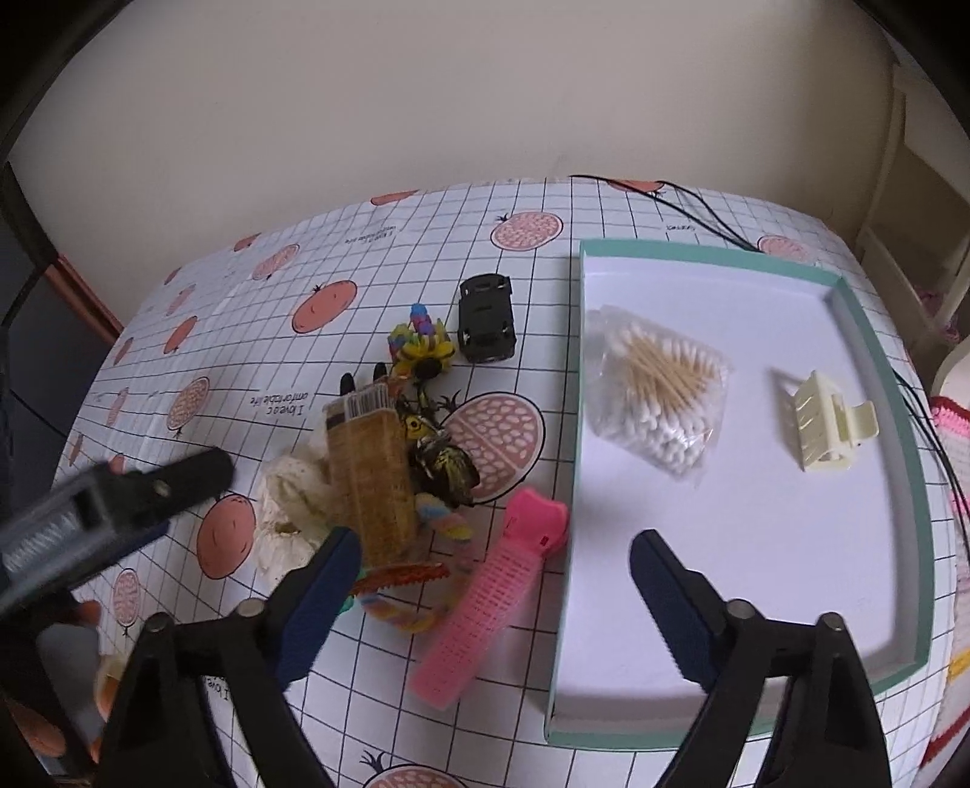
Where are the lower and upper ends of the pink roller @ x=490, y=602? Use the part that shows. x=427, y=703 and x=549, y=496
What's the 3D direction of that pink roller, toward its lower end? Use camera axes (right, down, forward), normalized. (-0.49, 0.79, -0.37)
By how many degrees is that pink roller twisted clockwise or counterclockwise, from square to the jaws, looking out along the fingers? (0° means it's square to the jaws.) clockwise by 34°
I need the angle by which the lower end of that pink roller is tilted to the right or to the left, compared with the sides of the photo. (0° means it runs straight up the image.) to the left by 30°
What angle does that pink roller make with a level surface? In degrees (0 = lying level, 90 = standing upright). 2°
